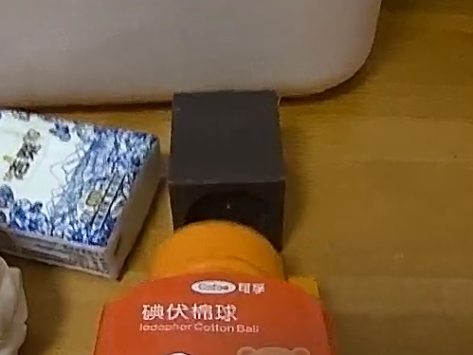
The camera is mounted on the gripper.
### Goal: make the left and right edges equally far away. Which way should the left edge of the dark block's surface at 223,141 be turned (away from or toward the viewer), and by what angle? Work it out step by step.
Normal (right, down, forward): (0.00, -0.70, -0.72)
Result: Turn it 1 degree toward the viewer.

